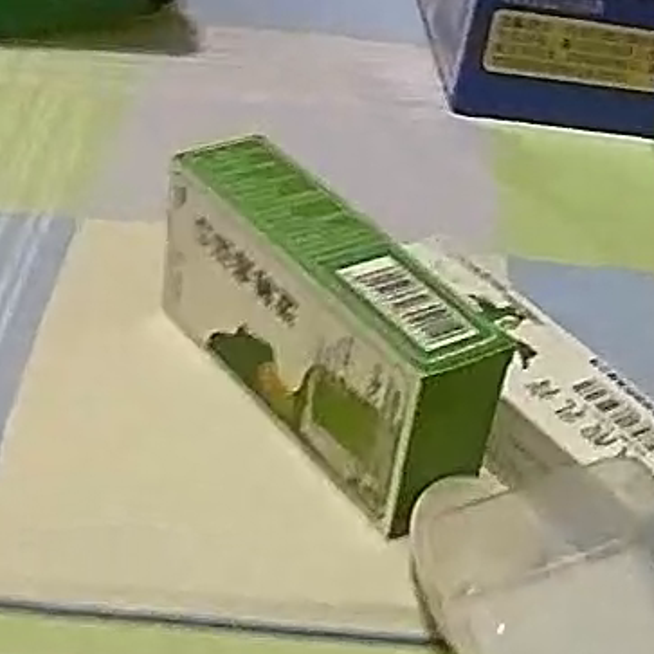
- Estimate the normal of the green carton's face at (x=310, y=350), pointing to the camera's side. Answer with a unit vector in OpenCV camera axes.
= x=-0.80, y=0.27, z=-0.54
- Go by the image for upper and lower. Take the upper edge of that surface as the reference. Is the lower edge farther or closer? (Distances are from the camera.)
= farther
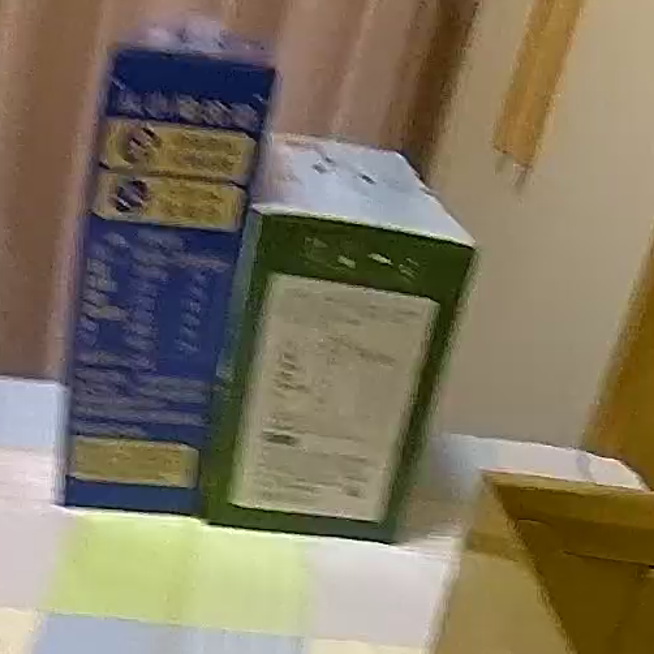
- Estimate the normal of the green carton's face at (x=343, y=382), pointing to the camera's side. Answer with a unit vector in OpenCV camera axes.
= x=0.08, y=0.35, z=-0.93
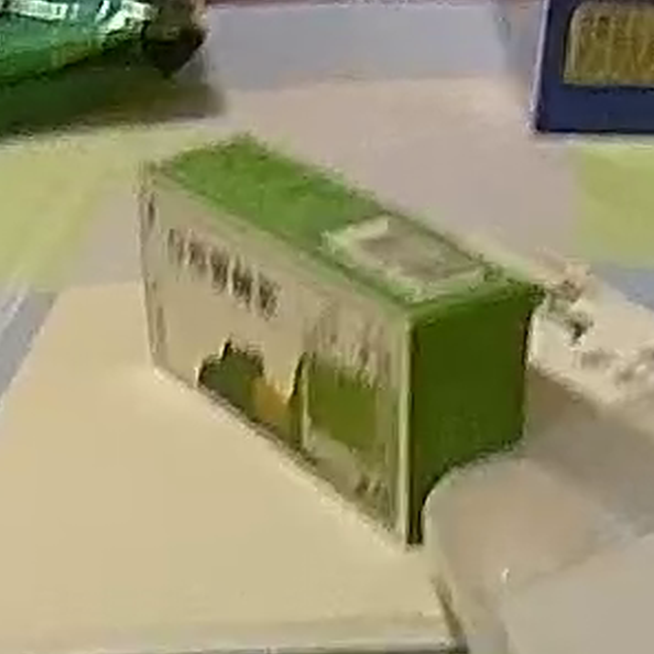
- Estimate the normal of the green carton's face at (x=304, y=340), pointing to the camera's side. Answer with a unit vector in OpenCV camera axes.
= x=-0.83, y=0.28, z=-0.48
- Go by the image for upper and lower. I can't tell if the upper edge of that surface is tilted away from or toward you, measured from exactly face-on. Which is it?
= toward me
